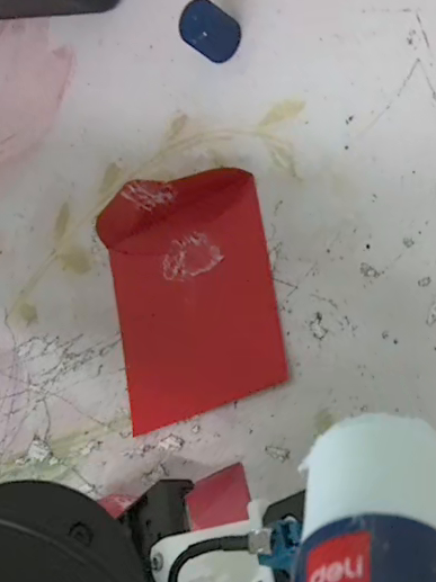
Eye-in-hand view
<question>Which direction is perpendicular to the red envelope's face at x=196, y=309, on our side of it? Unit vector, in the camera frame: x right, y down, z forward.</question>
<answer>x=-0.62, y=-0.15, z=-0.77</answer>
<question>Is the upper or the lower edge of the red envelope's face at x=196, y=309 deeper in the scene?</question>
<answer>upper</answer>
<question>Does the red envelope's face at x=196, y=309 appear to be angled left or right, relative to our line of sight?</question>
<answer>left</answer>
